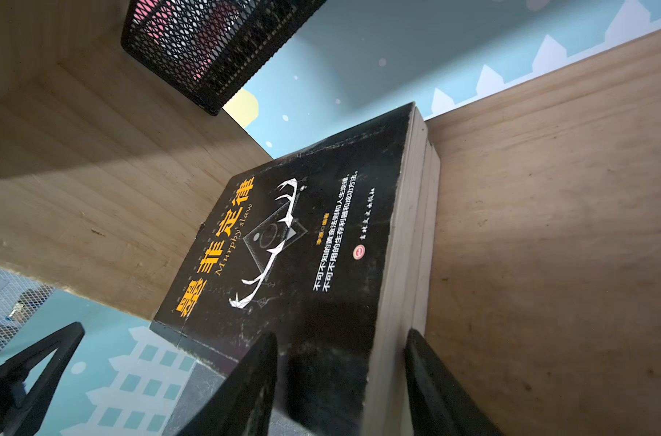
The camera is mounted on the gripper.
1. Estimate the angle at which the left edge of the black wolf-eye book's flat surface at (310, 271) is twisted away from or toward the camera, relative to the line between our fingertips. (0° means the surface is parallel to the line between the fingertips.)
Away from the camera by 37°
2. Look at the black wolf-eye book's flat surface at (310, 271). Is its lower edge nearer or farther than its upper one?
Nearer
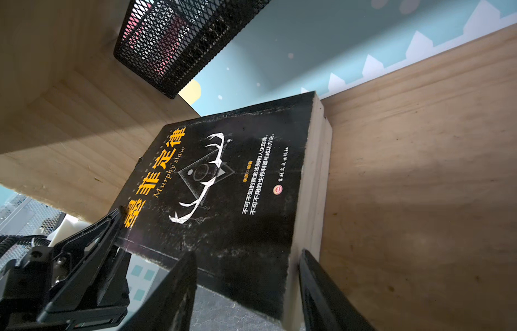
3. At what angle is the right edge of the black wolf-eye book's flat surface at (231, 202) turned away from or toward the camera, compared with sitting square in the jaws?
Toward the camera by 31°
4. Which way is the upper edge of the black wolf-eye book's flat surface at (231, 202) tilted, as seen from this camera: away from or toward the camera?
Away from the camera
